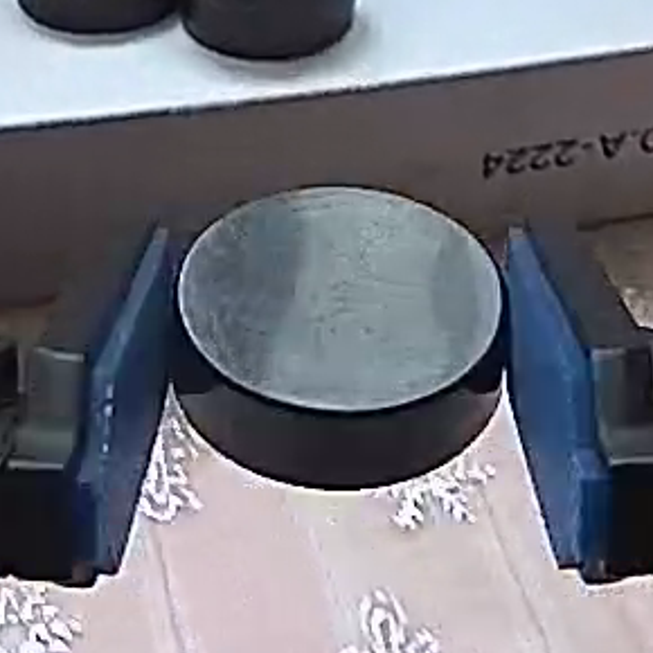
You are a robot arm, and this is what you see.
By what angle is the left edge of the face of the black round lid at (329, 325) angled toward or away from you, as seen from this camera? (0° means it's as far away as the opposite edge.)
away by 3°
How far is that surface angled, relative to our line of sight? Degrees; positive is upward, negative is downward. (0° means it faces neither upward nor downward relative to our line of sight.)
41
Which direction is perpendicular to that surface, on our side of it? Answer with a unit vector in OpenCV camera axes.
(-0.04, -0.65, -0.76)
